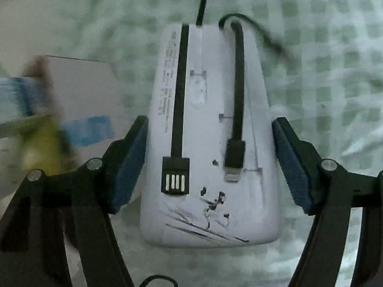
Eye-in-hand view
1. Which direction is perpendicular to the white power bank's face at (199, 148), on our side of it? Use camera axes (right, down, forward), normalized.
(-0.12, -0.30, -0.94)
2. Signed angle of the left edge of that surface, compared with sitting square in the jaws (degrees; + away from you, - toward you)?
3
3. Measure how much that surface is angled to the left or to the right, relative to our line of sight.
Left by 6 deg
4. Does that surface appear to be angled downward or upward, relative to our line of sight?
Up
